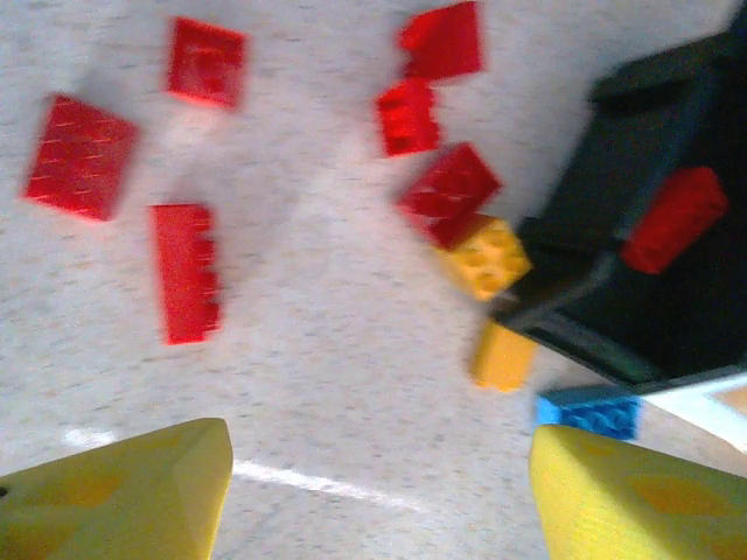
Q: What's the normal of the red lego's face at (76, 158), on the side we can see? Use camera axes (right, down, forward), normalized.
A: [0.37, 0.22, -0.90]
